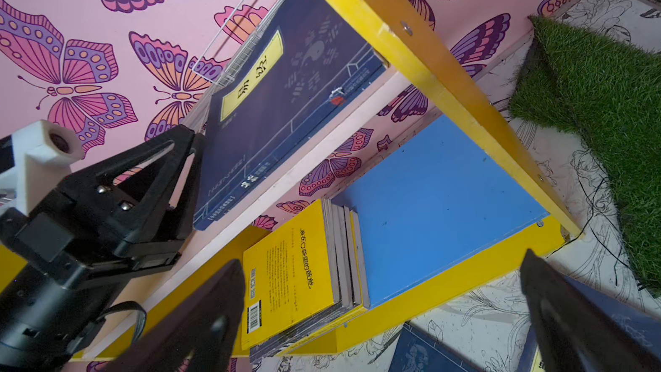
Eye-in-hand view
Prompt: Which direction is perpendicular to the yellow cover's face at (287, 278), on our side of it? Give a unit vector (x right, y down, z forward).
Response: [-0.73, -0.22, -0.65]

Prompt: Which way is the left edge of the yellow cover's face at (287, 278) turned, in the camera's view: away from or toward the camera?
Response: away

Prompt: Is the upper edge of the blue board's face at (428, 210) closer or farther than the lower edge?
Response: farther

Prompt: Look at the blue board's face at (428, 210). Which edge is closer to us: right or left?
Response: right

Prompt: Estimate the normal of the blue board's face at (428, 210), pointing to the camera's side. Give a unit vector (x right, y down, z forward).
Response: [-0.75, -0.32, -0.58]

